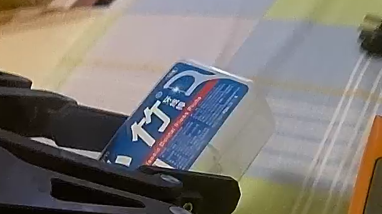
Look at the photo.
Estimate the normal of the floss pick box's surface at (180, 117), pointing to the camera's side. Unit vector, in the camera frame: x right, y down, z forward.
[-0.42, -0.61, -0.67]

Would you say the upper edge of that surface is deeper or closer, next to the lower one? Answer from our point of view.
Deeper.

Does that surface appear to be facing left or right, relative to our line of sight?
Left.

